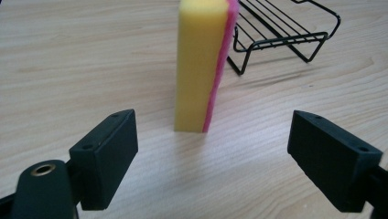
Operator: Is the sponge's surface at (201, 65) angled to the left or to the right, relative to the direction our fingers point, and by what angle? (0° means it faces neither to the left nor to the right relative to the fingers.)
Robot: Left by 4 degrees
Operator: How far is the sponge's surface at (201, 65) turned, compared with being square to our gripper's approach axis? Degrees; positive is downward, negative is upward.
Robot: 33
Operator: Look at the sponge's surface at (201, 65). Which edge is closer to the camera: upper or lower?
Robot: Upper
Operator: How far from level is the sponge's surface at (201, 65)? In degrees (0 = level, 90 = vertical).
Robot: 90 degrees
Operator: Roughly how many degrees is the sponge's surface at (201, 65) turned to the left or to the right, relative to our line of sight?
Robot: Left by 2 degrees
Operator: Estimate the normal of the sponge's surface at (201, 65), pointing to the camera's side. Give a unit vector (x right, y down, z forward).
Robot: (-0.06, 0.77, -0.63)
